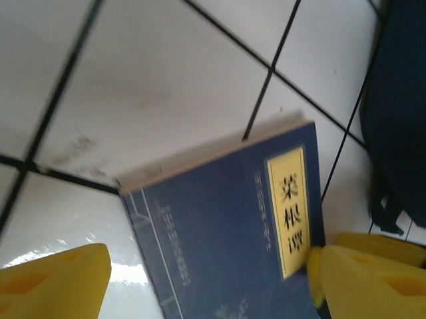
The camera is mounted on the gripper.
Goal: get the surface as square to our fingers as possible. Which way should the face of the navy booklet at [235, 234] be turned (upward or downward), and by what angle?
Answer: turn it downward by 16 deg
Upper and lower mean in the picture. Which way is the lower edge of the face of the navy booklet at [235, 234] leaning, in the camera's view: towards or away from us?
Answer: away from us
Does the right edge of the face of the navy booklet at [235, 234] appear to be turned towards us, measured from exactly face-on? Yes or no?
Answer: no
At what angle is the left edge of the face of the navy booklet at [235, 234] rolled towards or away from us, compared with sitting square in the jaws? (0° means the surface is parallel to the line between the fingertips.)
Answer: towards us by 31 deg
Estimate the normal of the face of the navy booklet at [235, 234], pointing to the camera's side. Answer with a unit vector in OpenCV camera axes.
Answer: [0.52, 0.15, -0.84]
